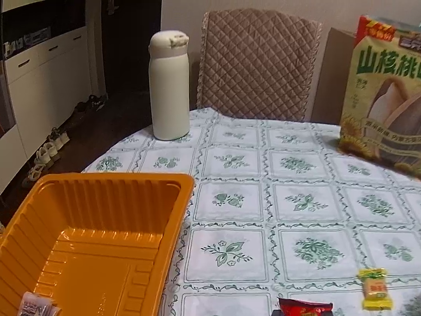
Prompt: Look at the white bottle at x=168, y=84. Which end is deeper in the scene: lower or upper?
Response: Lower

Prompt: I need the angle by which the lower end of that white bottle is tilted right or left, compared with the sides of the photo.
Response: 1 degree left

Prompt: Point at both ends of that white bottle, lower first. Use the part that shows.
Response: x=169, y=140 and x=171, y=30

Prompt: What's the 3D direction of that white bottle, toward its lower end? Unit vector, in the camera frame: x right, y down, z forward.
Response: (0.00, 0.85, 0.52)

